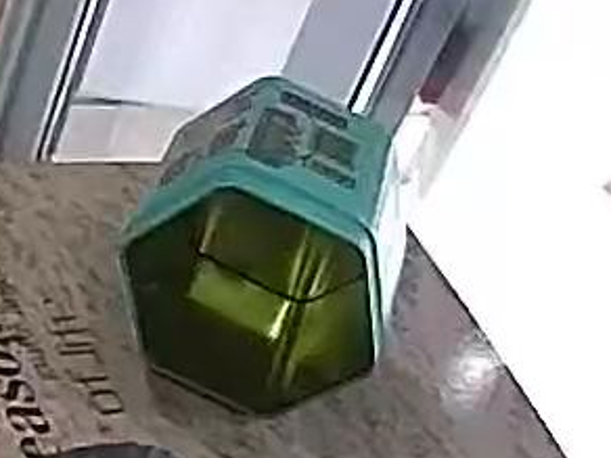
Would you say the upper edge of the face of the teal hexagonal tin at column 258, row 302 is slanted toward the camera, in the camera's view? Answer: yes
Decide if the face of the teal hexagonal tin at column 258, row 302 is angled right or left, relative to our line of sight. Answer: left
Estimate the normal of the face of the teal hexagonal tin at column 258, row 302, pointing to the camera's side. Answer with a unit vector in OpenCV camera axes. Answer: (-0.19, 0.51, -0.84)
